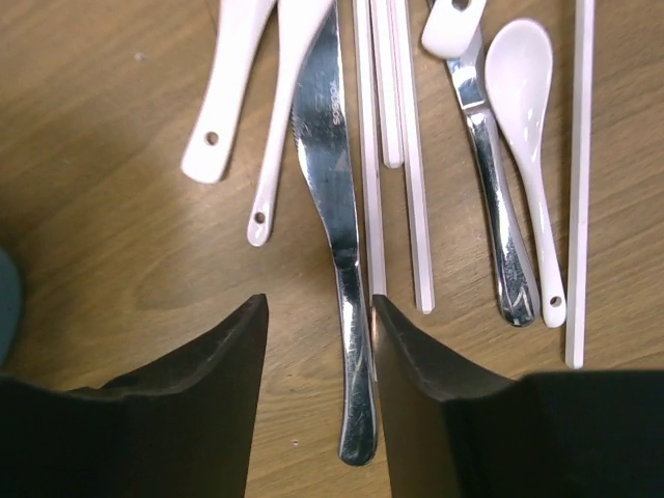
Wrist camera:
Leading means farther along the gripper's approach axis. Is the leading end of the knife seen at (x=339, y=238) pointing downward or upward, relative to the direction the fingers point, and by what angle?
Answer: up by 55°
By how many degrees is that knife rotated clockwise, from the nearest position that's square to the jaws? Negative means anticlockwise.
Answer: -9
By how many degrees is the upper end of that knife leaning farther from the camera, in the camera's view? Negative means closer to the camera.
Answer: -17
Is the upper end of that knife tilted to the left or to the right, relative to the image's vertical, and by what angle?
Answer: left by 8°
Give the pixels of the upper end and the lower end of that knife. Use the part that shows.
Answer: (x=307, y=6) and (x=370, y=464)
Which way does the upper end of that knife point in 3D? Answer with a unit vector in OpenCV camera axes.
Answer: [-0.14, -0.96, -0.24]
